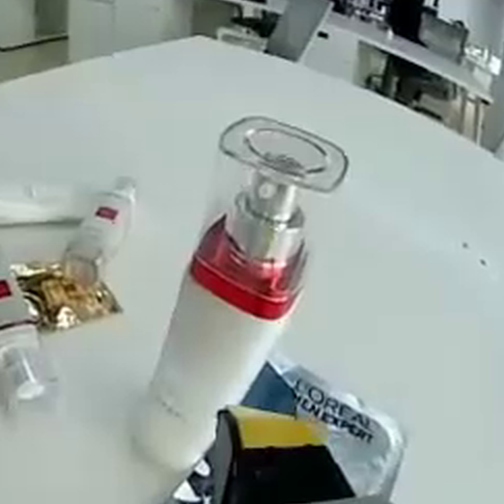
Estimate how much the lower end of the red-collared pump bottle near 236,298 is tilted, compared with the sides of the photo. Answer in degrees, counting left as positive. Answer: 22
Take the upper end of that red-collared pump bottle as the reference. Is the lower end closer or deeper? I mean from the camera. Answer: Deeper
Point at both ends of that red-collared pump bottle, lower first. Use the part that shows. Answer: 156,460 and 291,126
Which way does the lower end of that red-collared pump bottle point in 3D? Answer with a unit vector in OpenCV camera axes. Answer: [-0.31, 0.83, 0.47]
